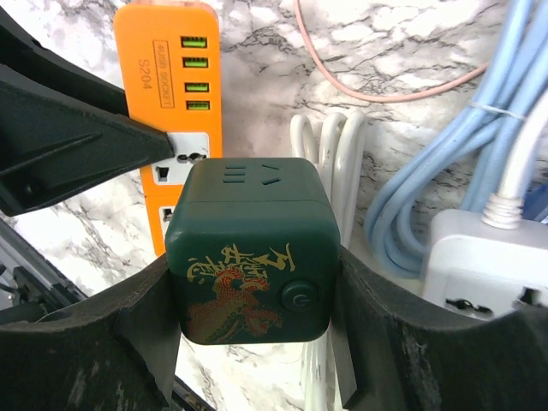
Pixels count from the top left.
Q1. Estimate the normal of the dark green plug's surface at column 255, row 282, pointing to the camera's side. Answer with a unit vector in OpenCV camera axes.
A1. x=0.05, y=0.48, z=-0.87

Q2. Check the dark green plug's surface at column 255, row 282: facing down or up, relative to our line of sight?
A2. Down

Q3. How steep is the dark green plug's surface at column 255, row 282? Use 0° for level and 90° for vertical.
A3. 40°

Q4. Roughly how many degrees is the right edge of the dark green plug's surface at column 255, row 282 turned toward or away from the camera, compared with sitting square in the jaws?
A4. Away by 3°

